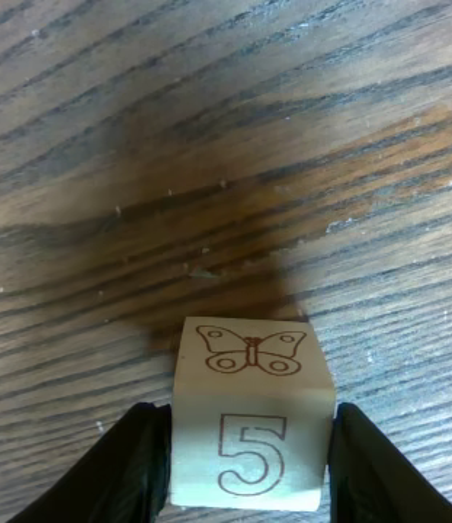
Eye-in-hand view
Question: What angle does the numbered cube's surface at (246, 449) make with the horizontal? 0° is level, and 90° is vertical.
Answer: 5°

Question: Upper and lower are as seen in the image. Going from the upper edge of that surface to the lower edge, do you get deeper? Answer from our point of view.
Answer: yes

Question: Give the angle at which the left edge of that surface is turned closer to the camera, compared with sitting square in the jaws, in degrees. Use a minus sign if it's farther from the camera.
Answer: 0

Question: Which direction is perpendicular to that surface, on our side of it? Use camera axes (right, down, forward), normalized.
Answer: x=-0.02, y=0.24, z=-0.97

